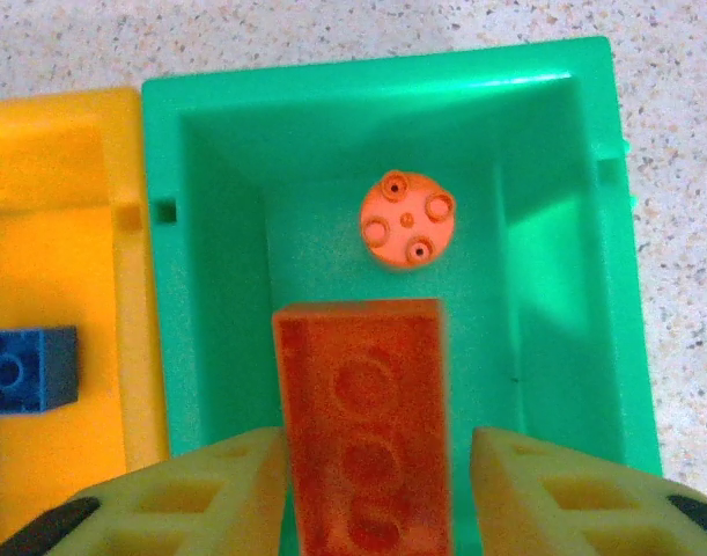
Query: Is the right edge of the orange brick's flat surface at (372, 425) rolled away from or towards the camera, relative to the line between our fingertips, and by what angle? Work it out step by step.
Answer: Normal (right, down, forward): (-0.06, 0.15, -0.99)
Line between the fingertips: (1.00, -0.01, -0.05)
Result: Towards the camera by 1 deg.
